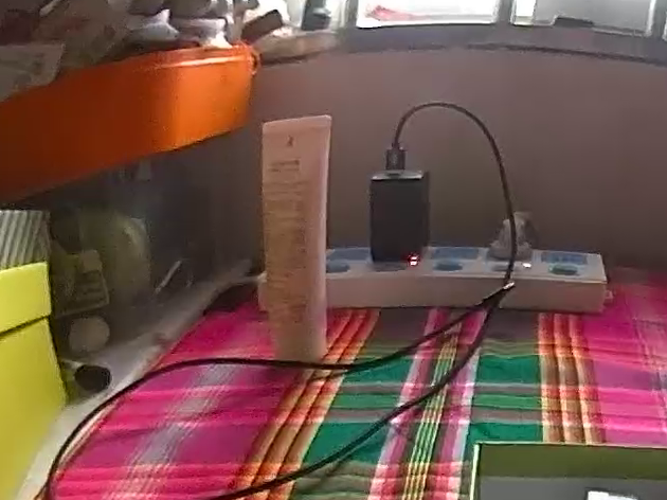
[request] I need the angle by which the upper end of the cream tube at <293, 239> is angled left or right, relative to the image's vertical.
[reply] 2° left
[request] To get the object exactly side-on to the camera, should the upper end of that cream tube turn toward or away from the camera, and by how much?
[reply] turn it 8° away from the camera
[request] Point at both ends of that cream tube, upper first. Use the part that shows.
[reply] <294, 118> and <301, 362>
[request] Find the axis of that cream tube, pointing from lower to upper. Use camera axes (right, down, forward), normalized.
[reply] [-0.07, -0.99, -0.16]
